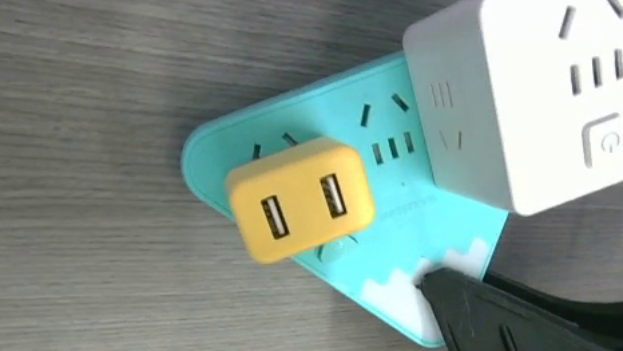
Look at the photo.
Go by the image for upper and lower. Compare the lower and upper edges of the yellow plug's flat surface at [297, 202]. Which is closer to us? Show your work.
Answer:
Normal (right, down, forward): (0.10, 0.12, -0.99)
Result: the upper edge
